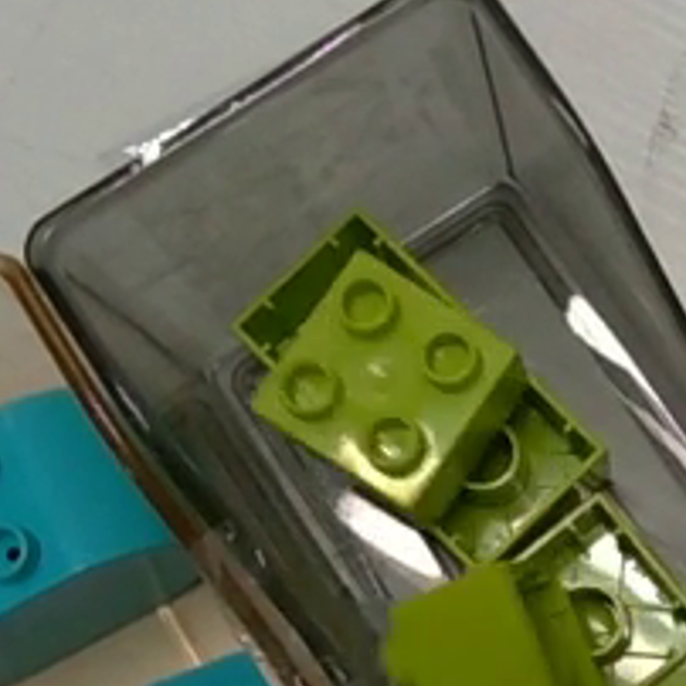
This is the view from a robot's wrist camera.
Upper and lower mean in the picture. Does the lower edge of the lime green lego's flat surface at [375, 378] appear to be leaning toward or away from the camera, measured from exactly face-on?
toward
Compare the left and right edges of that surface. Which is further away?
the left edge
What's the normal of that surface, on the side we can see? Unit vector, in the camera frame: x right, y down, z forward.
(-0.28, -0.30, -0.91)
